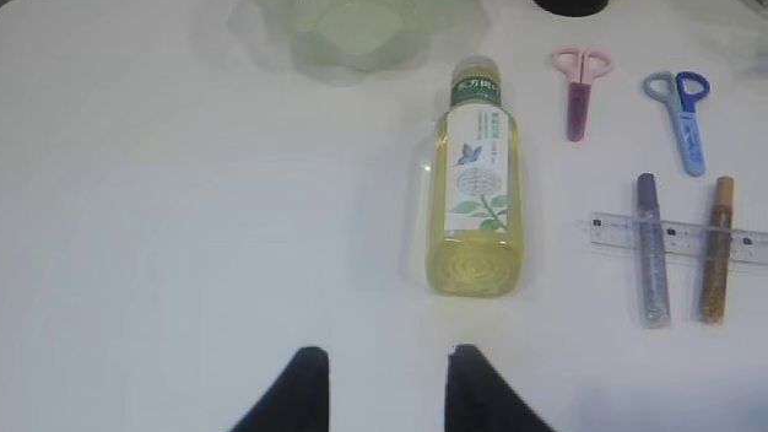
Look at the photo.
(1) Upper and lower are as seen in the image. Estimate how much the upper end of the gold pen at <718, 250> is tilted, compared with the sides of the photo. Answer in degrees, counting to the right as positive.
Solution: 6
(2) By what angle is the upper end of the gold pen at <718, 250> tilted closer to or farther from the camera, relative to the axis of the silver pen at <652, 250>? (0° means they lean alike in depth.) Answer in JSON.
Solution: {"direction": "farther", "degrees": 4}
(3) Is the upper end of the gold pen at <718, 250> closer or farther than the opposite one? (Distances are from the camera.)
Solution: Farther.
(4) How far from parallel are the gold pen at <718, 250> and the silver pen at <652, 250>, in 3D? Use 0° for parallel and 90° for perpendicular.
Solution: 12 degrees.
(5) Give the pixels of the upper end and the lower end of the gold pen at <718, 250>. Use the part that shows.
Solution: <726, 177> and <710, 323>
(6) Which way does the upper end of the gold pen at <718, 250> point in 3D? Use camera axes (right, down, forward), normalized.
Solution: (0.39, -0.72, 0.58)
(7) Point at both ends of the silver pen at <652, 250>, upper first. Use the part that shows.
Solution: <645, 173> and <659, 328>
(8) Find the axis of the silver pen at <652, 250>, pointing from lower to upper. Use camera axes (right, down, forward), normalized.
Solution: (0.20, -0.76, 0.62)
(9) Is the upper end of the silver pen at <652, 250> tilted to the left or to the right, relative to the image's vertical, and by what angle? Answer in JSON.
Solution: {"direction": "left", "degrees": 5}
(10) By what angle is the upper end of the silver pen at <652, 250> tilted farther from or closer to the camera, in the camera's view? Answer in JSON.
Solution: {"direction": "farther", "degrees": 38}
